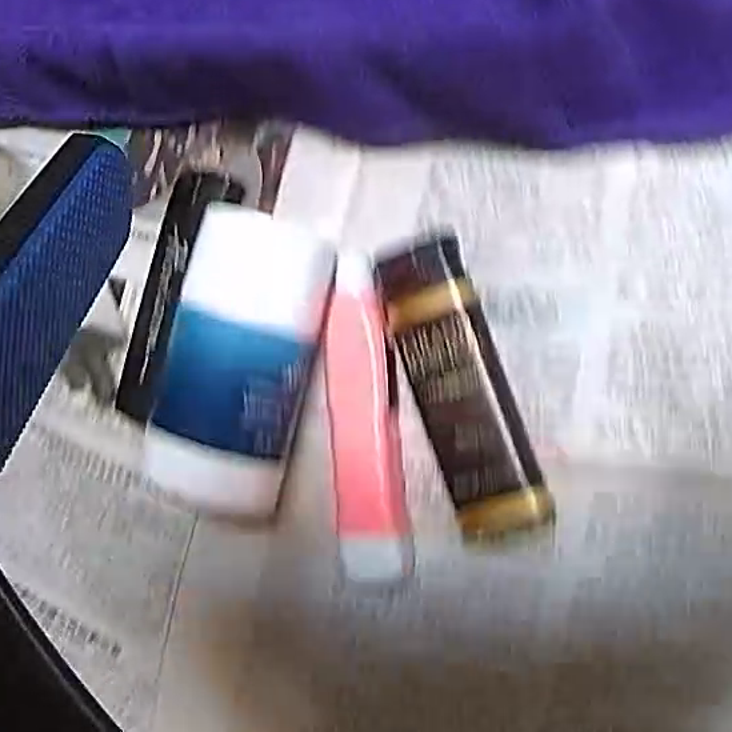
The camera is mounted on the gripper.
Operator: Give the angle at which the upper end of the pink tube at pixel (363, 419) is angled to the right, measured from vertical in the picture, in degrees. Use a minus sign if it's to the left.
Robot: -6
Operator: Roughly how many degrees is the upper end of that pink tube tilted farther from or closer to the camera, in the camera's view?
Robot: 3 degrees farther from the camera
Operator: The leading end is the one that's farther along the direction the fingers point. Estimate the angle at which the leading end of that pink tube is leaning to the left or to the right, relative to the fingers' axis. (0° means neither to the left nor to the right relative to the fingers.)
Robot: 9 degrees to the left
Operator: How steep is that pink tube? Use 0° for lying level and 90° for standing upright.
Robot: 1 degree
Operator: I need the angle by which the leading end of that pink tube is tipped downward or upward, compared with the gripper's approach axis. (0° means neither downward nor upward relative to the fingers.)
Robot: 37 degrees upward
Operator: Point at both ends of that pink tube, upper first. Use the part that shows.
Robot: (349, 251) and (383, 583)
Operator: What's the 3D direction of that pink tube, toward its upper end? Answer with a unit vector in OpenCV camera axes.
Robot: [-0.07, -0.99, 0.12]
